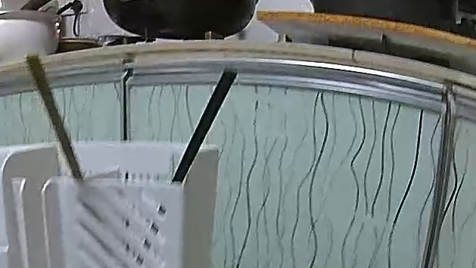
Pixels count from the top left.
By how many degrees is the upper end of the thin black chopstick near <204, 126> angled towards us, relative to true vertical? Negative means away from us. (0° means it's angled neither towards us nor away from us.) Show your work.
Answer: Ends: upper <232, 70>; lower <176, 183>
Axis, lower to upper (right, down, forward): (0.41, -0.74, -0.53)
Up: (0.08, -1.00, -0.04)
Result: 34
